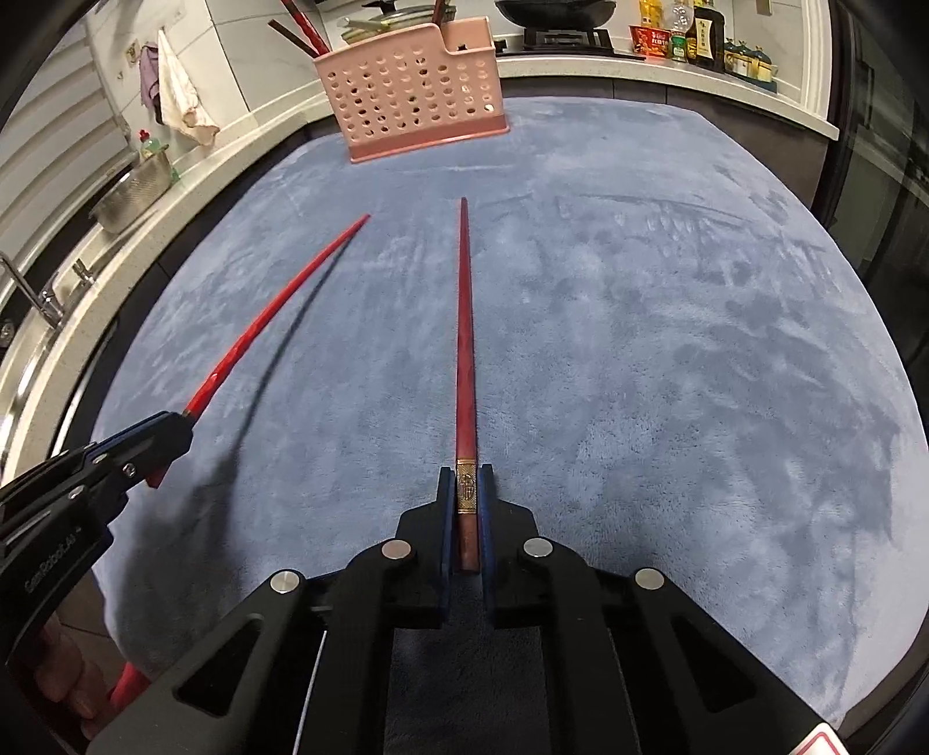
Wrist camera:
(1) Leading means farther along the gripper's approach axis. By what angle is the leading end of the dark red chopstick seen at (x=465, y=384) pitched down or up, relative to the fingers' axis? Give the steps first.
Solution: Ends: upper (x=464, y=197); lower (x=467, y=571)
Axis, lower to upper (right, down, forward): x=-0.01, y=-0.81, z=0.59
Fingers: x=0.00, y=-0.22, z=0.98
Result: up by 41 degrees
